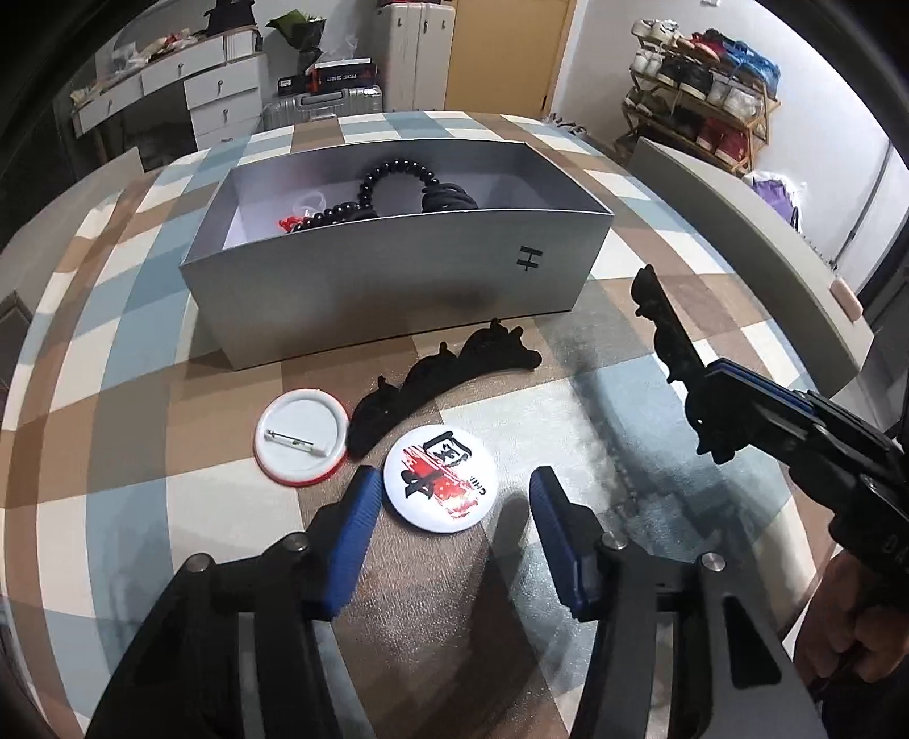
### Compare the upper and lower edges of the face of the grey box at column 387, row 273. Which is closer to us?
The upper edge

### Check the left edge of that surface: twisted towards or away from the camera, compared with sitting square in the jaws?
Towards the camera

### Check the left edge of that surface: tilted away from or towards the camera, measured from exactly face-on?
Towards the camera

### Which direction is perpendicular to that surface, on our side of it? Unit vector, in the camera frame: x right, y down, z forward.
[0.30, 0.79, -0.53]

